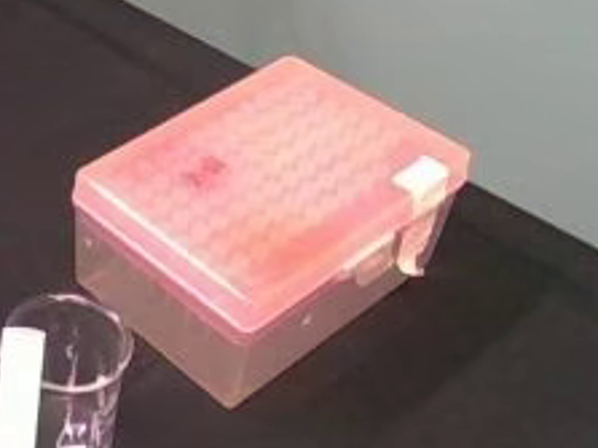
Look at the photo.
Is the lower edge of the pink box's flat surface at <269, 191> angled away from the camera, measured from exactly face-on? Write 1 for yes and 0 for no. 0
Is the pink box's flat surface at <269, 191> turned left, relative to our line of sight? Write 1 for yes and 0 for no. 0
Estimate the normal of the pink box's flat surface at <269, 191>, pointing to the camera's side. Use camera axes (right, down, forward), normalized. [0.17, -0.71, -0.69]
